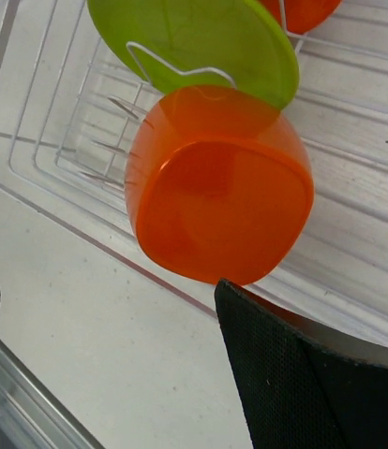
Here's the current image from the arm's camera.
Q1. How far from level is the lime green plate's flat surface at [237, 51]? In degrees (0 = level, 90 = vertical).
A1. 69°.

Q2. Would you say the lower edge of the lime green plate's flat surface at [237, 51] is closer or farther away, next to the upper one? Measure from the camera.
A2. Farther away.

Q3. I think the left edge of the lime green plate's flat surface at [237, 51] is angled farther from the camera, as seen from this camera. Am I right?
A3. Yes.

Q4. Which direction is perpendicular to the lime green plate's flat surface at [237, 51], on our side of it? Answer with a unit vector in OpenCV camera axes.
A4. x=-0.53, y=0.83, z=-0.16

